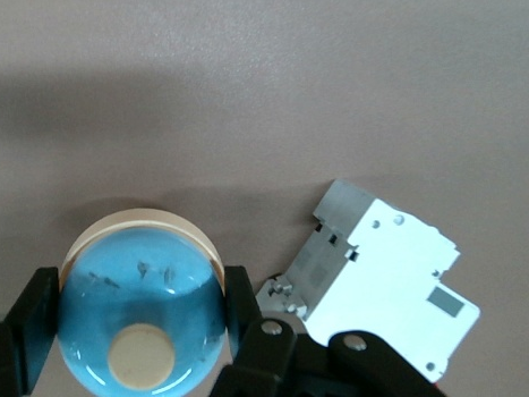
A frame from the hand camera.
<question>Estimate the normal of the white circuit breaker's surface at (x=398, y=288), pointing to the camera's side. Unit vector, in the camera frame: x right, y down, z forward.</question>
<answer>(0.27, 0.27, -0.92)</answer>
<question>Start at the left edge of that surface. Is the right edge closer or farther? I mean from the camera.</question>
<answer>Farther</answer>
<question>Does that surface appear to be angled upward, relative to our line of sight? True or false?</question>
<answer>False</answer>
